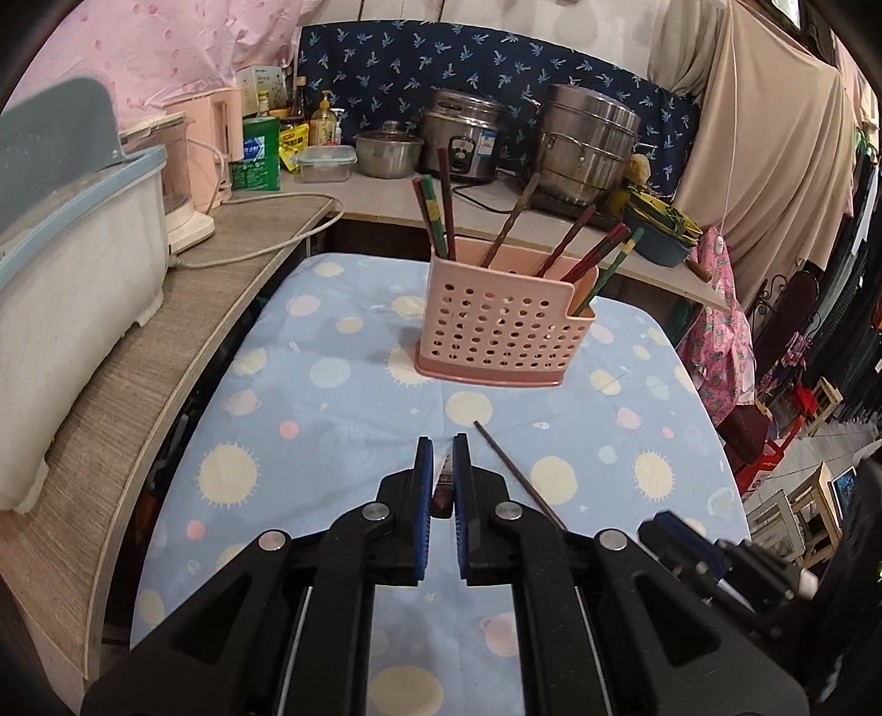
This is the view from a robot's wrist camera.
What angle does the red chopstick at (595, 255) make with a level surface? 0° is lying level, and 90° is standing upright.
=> 64°
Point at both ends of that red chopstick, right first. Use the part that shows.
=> (626, 226) and (564, 284)
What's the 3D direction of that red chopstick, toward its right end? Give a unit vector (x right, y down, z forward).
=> [0.57, -0.57, -0.59]
